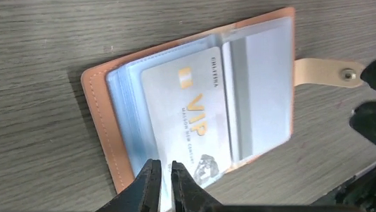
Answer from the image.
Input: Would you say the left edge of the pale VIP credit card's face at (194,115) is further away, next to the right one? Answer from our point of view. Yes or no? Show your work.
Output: Normal (right, down, forward): [0.58, 0.20, -0.79]
Result: no
